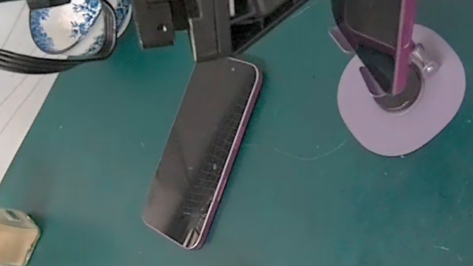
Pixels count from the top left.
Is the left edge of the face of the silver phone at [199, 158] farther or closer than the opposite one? Farther
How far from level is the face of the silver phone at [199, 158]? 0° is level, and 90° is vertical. 2°
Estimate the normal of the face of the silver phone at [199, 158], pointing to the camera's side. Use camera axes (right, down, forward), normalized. x=-0.58, y=-0.28, z=-0.76
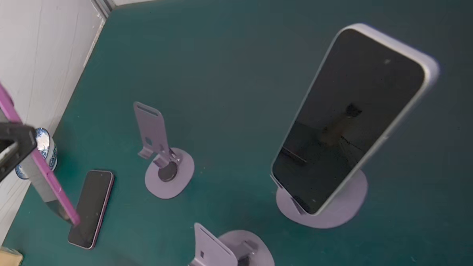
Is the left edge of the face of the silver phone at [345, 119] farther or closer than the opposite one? Farther
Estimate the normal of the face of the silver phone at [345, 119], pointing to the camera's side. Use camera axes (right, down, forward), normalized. x=-0.79, y=0.26, z=-0.56
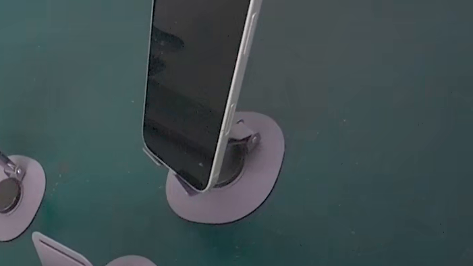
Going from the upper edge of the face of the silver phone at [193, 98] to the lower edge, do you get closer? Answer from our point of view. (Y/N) N
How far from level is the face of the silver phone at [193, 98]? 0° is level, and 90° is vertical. 61°
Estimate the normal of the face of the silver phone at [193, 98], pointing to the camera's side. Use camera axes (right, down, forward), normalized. x=-0.68, y=0.32, z=-0.66
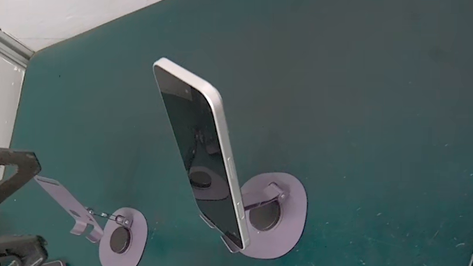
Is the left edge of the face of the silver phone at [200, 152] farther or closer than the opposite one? Farther
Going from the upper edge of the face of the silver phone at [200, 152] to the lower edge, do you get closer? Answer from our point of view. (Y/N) N
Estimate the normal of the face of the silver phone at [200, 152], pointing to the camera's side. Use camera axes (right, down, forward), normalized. x=-0.74, y=0.50, z=-0.45
